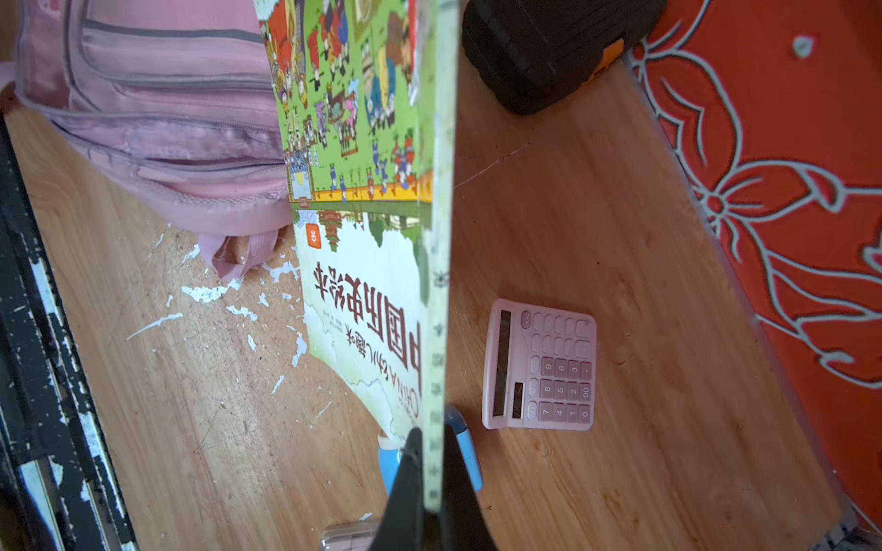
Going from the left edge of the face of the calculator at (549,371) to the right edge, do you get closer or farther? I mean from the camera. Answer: farther
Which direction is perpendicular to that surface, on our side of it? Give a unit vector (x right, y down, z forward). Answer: (0.32, -0.12, -0.94)
